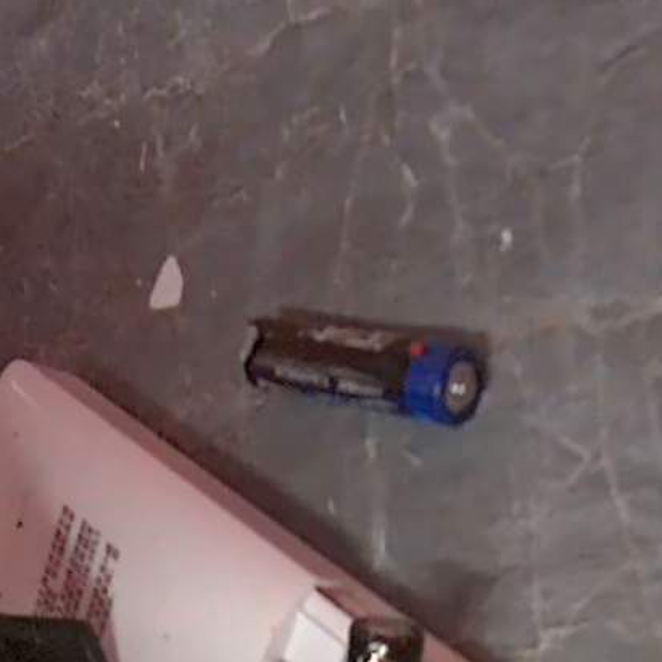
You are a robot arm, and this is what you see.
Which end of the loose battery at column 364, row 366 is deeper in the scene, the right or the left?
the left end

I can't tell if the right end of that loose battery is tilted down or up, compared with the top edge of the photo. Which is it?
down

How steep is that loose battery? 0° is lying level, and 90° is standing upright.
2°

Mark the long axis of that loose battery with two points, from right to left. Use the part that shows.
column 482, row 392 and column 245, row 340

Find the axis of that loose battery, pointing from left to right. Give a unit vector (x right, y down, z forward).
x=0.72, y=0.12, z=-0.68

